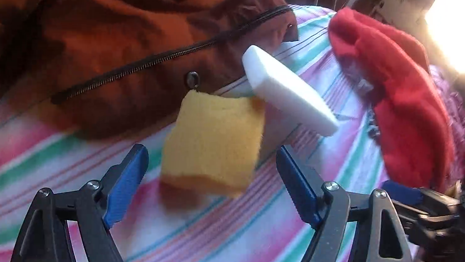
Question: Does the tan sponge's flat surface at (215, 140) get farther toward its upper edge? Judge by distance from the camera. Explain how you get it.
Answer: Normal (right, down, forward): (0.21, -0.41, -0.89)
Result: Yes

